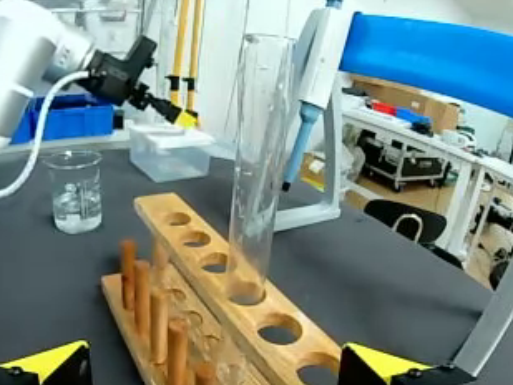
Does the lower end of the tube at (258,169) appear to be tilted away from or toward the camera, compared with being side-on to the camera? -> away from the camera
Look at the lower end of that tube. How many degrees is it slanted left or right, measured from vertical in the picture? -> left by 6°
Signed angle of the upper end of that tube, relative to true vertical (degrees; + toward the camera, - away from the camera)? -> 1
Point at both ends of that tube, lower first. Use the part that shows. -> (242,304) and (271,35)
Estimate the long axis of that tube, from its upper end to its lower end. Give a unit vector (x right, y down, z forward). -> (-0.10, 0.92, 0.38)
